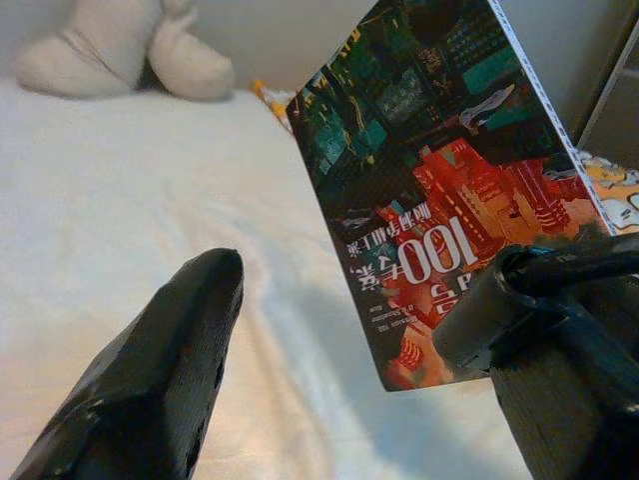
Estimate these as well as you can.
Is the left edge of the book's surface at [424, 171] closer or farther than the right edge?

Farther.

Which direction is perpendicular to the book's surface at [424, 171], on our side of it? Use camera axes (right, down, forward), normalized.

[-0.77, 0.11, -0.62]

